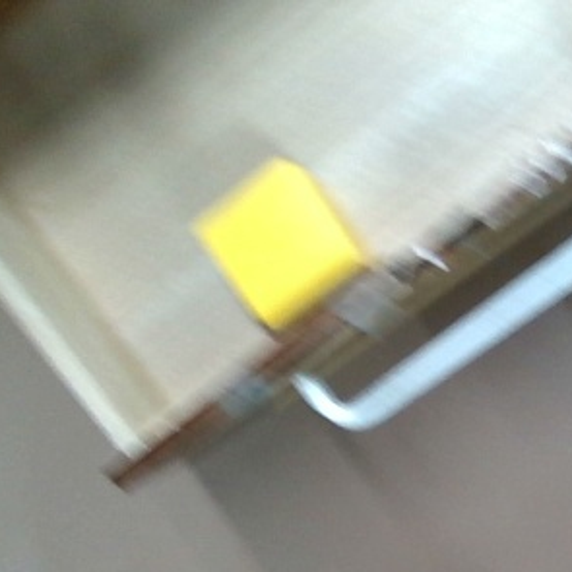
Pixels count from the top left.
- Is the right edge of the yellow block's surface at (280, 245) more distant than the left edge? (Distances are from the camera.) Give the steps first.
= Normal (right, down, forward): (-0.33, -0.17, -0.93)
Result: No
